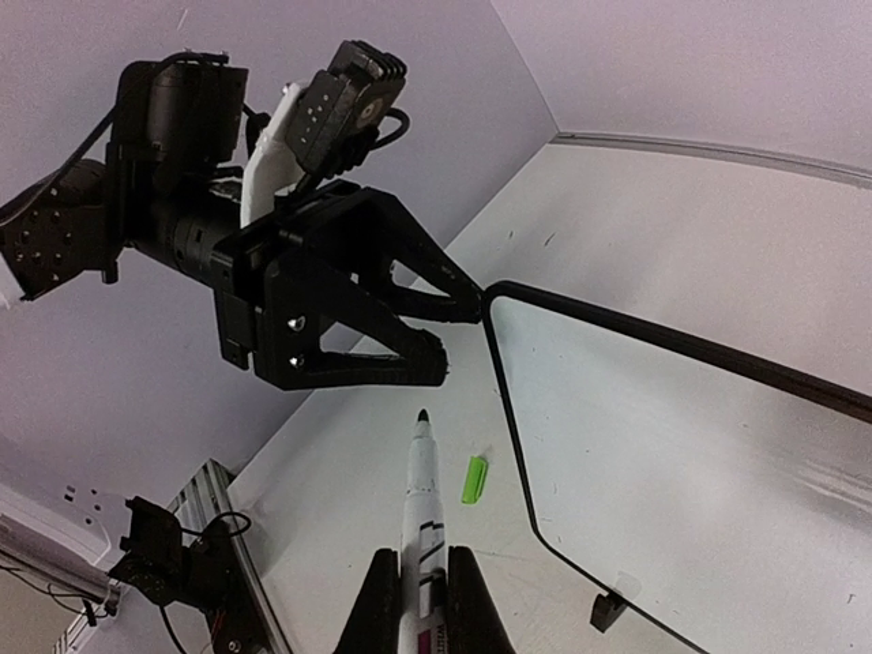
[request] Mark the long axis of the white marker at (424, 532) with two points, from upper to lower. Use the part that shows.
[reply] (425, 410) and (422, 653)
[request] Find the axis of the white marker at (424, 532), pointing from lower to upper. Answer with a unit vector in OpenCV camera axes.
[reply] x=-0.01, y=-0.46, z=0.89
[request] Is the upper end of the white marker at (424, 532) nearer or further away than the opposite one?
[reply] further away
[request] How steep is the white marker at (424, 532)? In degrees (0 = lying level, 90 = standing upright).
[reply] 14 degrees
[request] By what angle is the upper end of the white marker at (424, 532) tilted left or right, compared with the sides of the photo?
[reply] 1 degree right
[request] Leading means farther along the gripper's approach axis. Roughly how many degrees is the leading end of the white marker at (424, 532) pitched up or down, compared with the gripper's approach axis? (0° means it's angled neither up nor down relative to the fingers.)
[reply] 1 degree up
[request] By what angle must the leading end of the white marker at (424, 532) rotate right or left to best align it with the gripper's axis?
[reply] turn it 1 degree left
